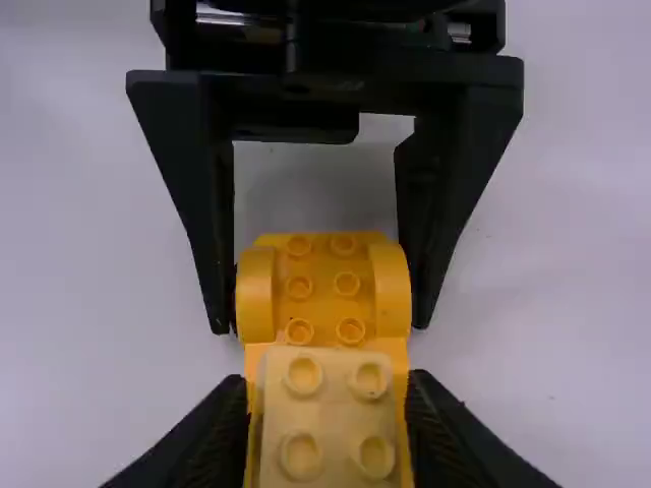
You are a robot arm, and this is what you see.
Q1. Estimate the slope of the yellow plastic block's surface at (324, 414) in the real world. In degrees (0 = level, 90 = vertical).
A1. 4°

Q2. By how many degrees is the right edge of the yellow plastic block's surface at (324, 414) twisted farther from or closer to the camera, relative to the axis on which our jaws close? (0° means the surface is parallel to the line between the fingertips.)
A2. farther from the camera by 3°

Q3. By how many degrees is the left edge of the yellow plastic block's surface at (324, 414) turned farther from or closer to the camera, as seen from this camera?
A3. closer to the camera by 2°

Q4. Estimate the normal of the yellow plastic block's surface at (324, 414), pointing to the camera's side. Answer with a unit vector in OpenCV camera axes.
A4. x=0.04, y=-0.48, z=-0.88

